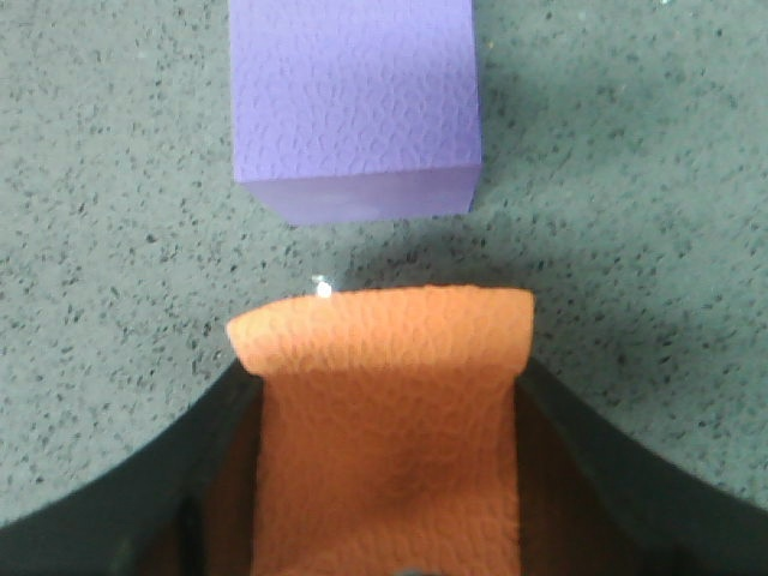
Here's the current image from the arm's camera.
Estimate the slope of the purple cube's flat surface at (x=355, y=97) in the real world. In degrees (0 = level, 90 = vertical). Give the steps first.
Normal (right, down, forward): [-0.10, -0.06, -0.99]
Up: [-0.09, -0.07, -0.99]
Result: 0 degrees

